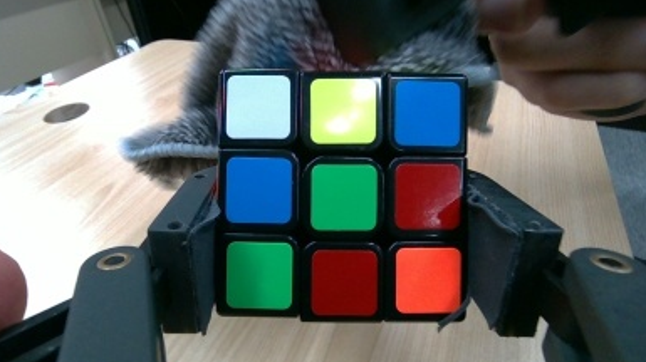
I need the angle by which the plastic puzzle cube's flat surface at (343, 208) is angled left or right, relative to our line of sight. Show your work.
Normal (right, down, forward): [0.05, 0.01, -1.00]
Result: 6 degrees right.
